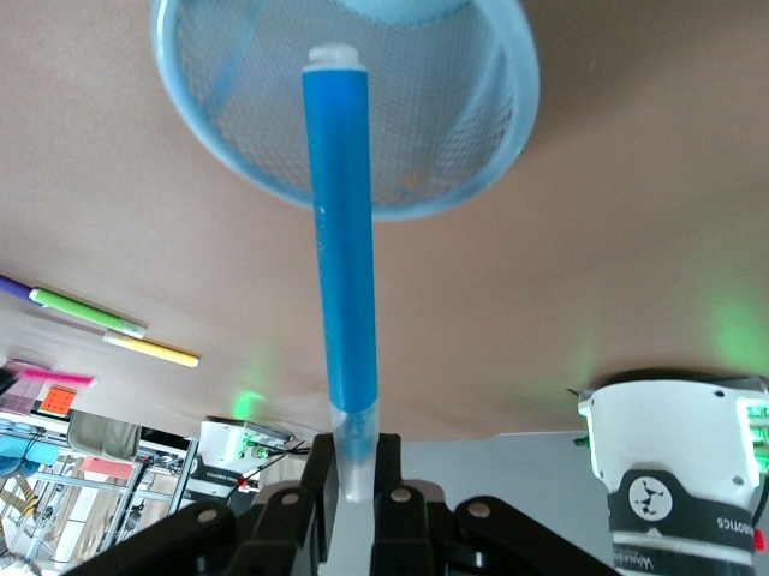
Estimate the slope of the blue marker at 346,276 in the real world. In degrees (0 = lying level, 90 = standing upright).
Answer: 35 degrees
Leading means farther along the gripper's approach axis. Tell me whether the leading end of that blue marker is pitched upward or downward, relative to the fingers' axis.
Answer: down
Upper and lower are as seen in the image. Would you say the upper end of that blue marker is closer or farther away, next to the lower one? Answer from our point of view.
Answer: closer
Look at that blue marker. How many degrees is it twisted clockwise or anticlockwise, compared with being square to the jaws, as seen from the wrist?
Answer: anticlockwise by 1 degree
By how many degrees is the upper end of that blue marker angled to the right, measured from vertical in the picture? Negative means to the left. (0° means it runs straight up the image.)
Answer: -4
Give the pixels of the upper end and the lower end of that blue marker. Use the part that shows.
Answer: 331,43 and 360,501
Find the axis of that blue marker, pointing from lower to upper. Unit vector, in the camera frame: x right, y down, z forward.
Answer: [-0.02, -0.90, -0.44]
